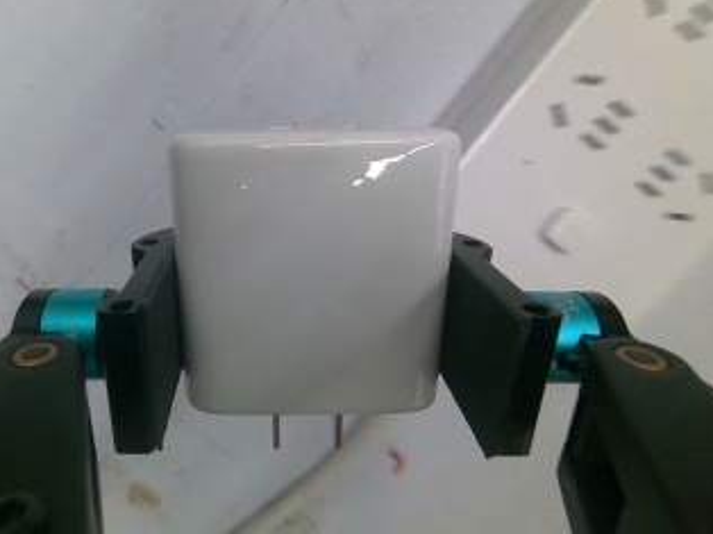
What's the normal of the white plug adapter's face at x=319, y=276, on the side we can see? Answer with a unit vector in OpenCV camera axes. x=0.15, y=0.28, z=-0.95
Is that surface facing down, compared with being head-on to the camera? yep
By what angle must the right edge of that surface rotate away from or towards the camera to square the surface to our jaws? turn it 2 degrees away from the camera
